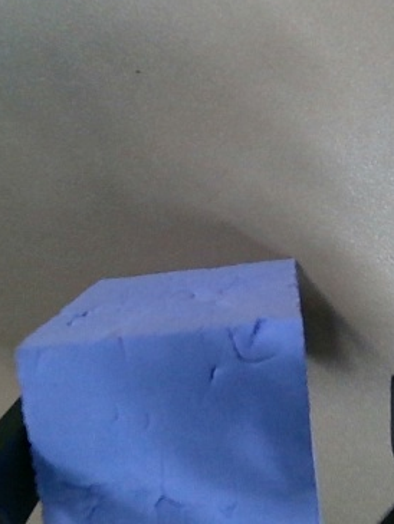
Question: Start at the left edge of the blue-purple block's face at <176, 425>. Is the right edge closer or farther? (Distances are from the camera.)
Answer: Closer.

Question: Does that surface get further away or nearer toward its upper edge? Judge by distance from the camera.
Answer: Nearer.

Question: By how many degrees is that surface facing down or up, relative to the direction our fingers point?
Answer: Up by 3 deg.

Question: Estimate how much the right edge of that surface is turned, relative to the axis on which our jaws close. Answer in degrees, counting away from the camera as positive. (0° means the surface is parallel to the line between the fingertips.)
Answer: -4

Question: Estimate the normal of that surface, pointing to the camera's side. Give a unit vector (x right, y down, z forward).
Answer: [-0.18, 0.21, -0.96]

